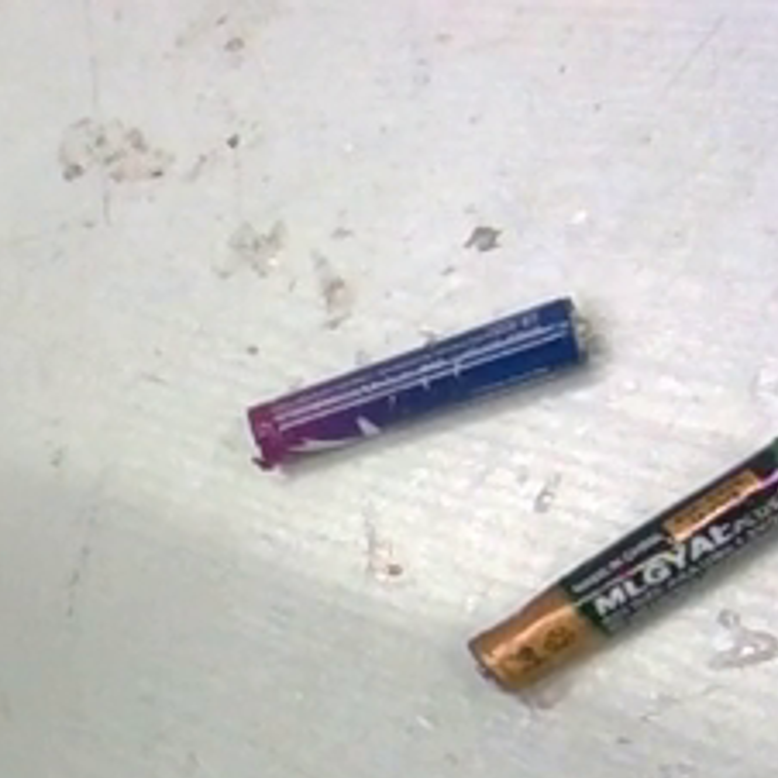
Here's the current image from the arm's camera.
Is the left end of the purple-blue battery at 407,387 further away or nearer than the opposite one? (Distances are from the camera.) Further away.
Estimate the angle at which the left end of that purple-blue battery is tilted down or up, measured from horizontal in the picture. 19 deg down.
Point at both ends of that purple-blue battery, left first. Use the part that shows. 252,440 and 581,328
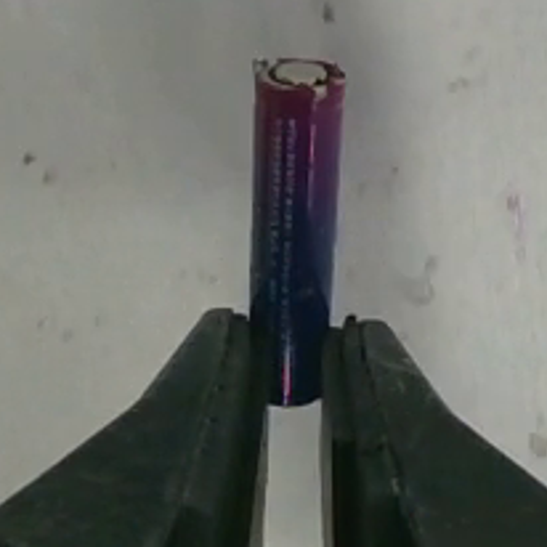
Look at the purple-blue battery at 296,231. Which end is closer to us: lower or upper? Upper.
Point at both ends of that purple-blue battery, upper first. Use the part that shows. 299,60 and 292,405
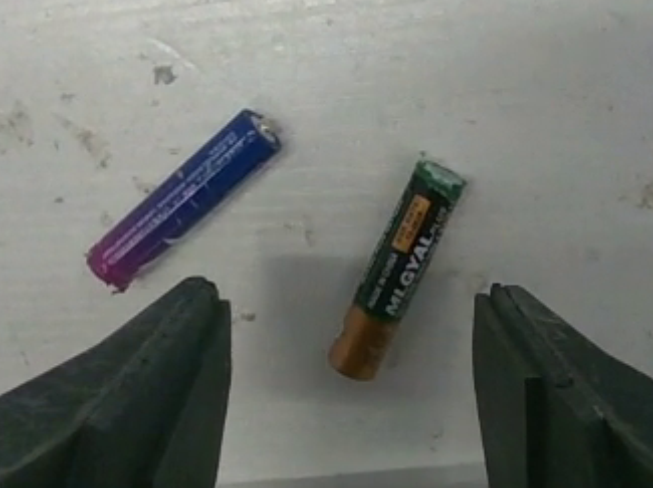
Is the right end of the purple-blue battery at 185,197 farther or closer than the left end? Closer.
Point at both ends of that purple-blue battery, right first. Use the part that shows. 269,120 and 99,278
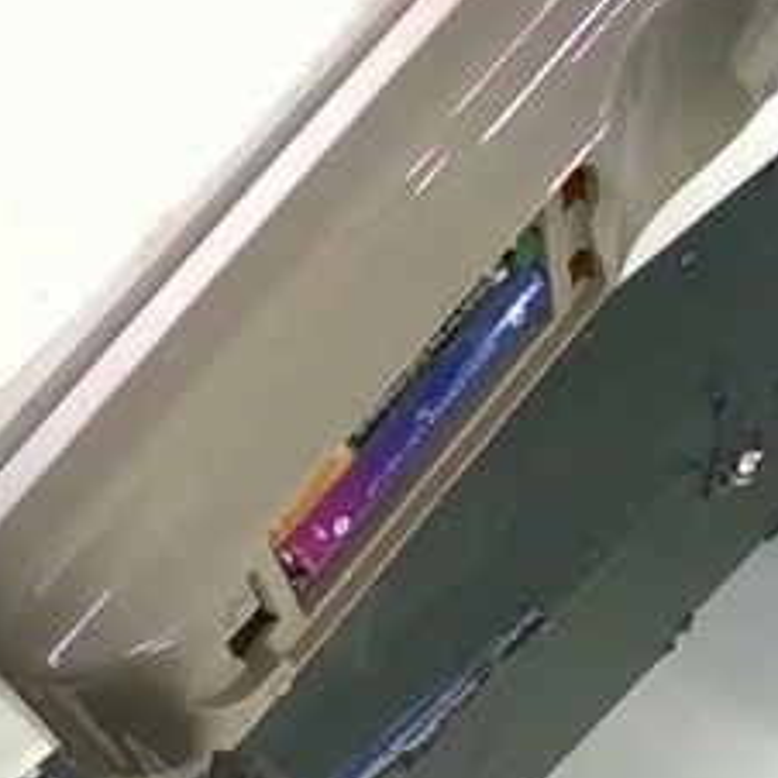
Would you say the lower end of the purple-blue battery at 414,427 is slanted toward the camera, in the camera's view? Yes.
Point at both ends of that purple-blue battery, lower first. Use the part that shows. 292,575 and 542,272
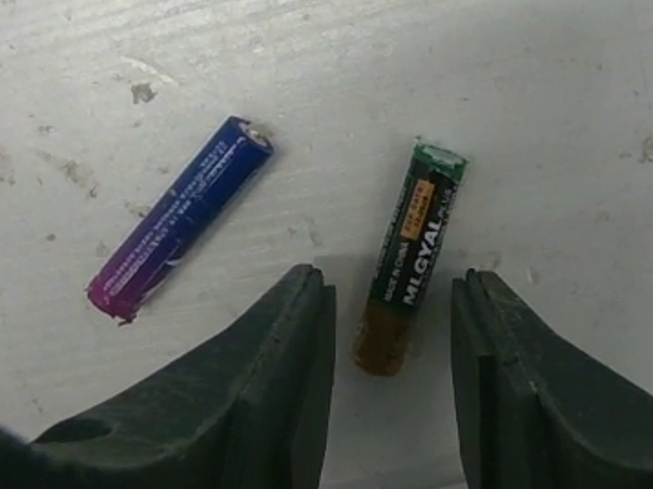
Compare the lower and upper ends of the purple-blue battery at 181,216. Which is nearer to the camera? Upper.
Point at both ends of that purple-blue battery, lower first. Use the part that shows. 100,309 and 258,129
